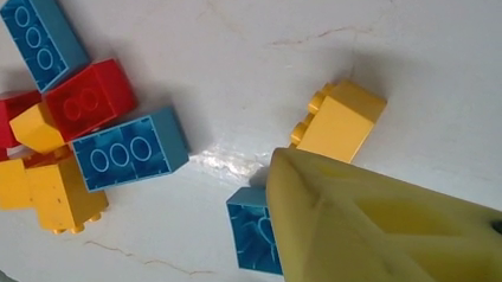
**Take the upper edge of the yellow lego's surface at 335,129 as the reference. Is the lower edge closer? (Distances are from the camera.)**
no

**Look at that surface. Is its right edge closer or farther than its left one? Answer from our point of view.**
closer

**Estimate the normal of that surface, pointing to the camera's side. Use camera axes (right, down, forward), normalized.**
(-0.38, 0.30, -0.88)

